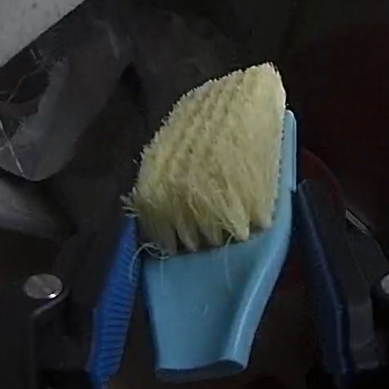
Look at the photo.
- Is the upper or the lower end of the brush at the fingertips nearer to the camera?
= lower
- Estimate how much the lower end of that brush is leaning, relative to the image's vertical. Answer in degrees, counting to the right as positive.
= -8
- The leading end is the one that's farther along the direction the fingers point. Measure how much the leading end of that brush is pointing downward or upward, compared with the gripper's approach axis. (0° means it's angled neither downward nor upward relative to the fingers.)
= up by 40 deg
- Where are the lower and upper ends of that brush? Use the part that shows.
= x=193, y=383 and x=237, y=60
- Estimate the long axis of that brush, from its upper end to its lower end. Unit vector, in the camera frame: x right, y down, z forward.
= [-0.15, 0.93, -0.32]
